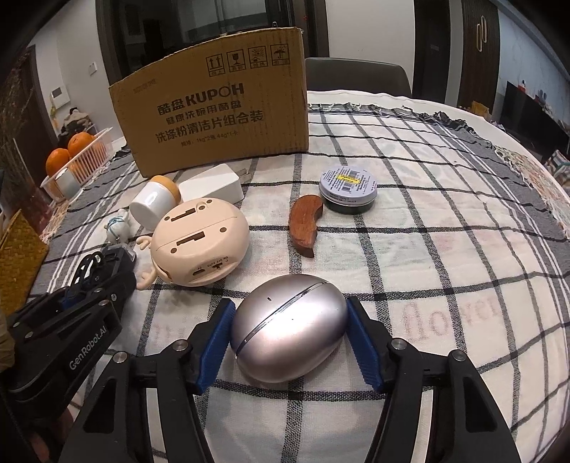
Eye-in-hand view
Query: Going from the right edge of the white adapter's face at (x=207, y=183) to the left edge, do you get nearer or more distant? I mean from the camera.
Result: More distant.
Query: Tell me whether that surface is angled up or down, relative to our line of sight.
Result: Up.
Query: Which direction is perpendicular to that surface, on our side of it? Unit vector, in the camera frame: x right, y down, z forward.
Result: [-0.10, -0.67, -0.73]
